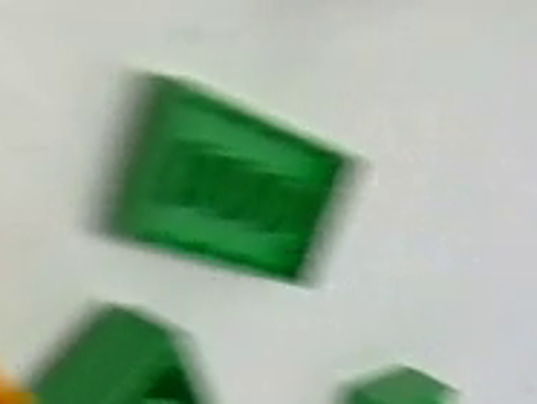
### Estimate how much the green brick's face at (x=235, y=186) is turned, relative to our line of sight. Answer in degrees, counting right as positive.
48

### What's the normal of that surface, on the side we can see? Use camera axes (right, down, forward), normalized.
(0.73, 0.29, -0.62)

